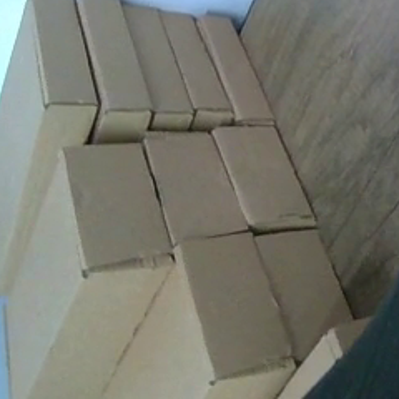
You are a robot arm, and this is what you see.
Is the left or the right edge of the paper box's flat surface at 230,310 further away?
right
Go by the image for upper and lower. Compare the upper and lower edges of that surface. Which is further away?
upper
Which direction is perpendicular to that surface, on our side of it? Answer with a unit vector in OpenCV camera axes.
x=0.32, y=-0.61, z=-0.73
